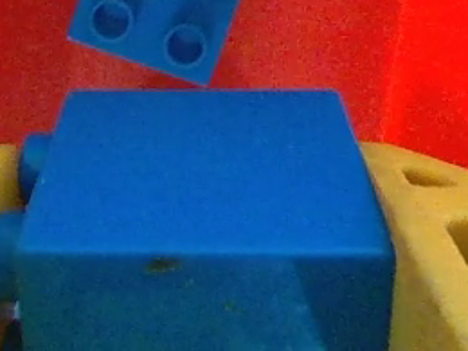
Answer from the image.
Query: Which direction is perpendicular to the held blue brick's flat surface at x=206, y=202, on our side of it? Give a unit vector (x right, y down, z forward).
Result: [0.06, -0.78, -0.63]
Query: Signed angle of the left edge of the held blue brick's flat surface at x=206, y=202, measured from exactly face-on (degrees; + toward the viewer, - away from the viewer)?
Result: 3
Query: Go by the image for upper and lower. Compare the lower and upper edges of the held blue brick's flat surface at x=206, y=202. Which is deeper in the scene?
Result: upper
